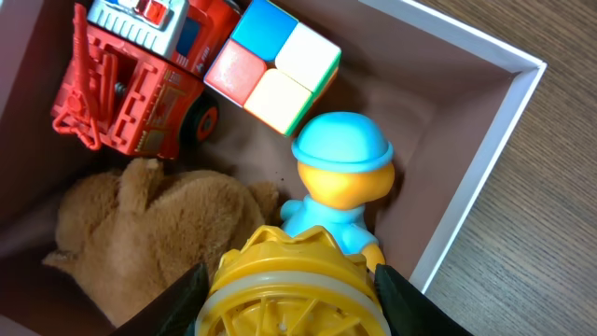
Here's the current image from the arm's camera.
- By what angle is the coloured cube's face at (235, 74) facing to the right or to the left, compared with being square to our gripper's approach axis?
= 4 degrees left
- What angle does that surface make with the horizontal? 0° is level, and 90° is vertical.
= 2 degrees
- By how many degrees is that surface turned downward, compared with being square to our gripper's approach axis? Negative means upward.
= -19
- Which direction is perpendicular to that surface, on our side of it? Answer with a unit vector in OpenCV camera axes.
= (-0.07, 0.10, -0.99)
